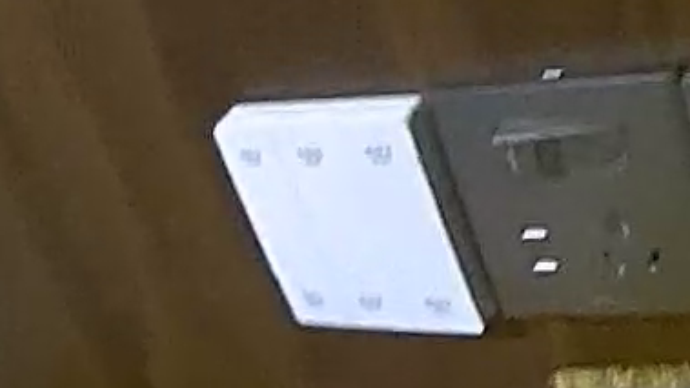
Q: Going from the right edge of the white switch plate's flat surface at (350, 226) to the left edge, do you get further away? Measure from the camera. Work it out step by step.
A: Normal (right, down, forward): (-0.49, 0.56, -0.67)
Result: Yes
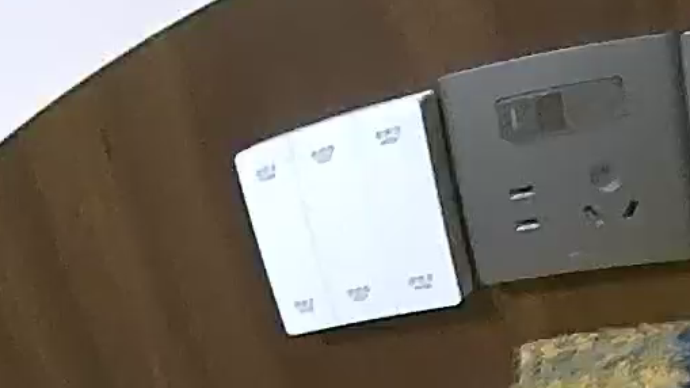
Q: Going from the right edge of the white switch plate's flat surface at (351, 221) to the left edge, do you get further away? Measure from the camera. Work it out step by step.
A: Normal (right, down, forward): (-0.49, 0.28, -0.83)
Result: Yes
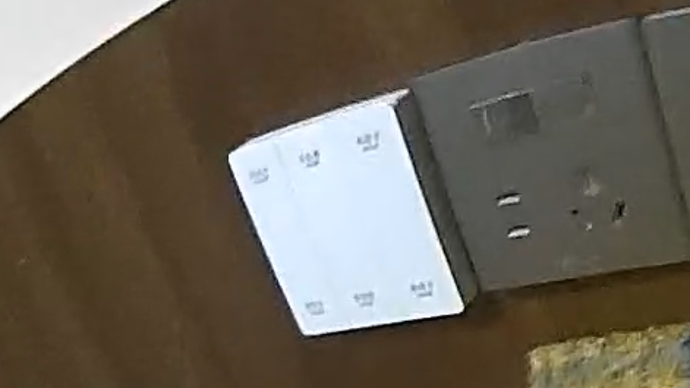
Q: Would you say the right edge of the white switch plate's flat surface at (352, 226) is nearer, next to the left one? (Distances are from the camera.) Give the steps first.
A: Normal (right, down, forward): (-0.54, 0.41, -0.74)
Result: Yes
